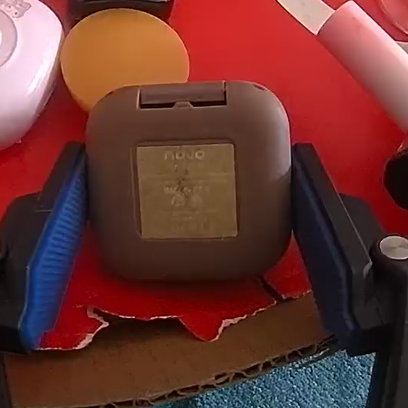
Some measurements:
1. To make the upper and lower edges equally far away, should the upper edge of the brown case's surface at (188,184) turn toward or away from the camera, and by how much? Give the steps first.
Normal (right, down, forward): x=0.07, y=0.07, z=-0.99
Result: Turn it away from the camera by 2°.
